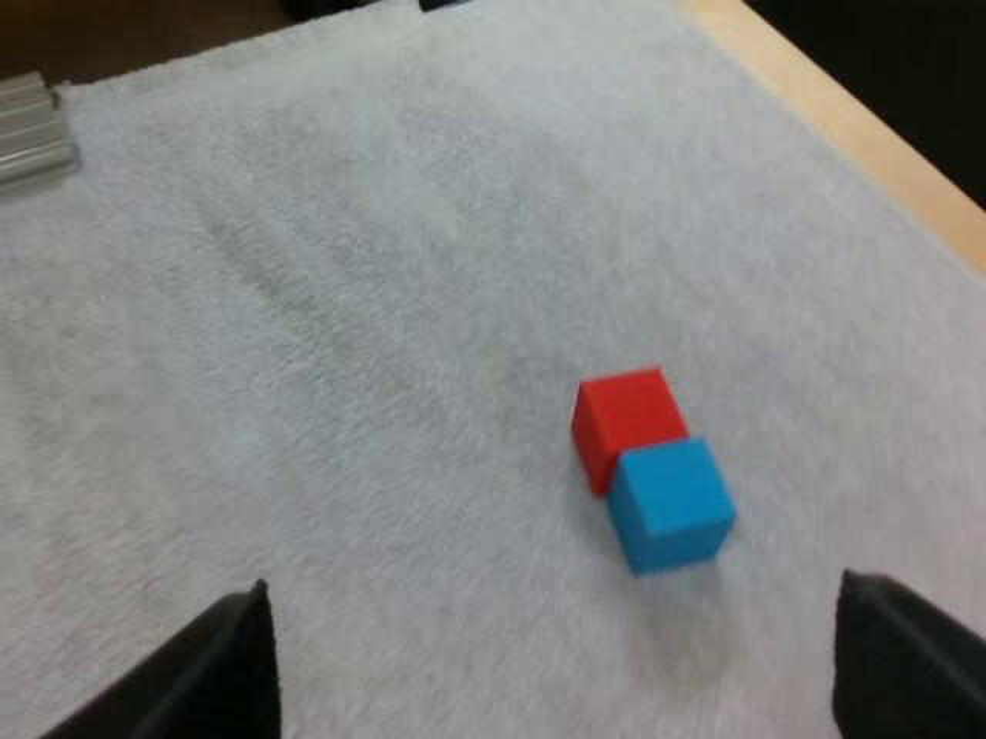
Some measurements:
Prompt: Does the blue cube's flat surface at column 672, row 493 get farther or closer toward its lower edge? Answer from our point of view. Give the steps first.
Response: Normal (right, down, forward): (0.02, -0.57, -0.82)
Result: closer

